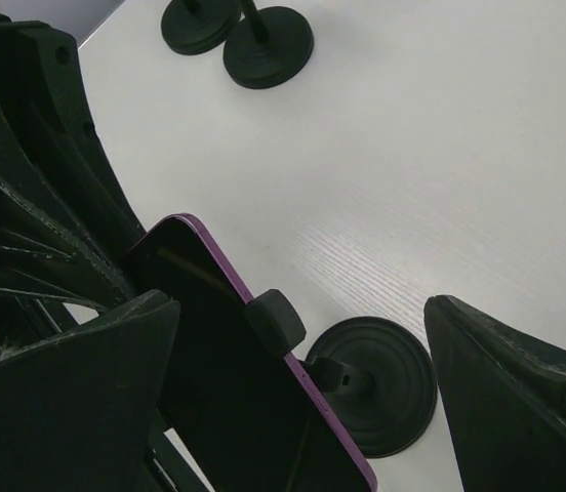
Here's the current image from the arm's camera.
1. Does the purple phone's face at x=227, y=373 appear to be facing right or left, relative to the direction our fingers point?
left
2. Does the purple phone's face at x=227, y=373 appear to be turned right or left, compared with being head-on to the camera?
left
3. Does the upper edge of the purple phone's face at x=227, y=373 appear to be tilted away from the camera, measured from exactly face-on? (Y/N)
N
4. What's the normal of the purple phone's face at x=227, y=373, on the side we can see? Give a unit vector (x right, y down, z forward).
(-0.31, 0.15, -0.94)
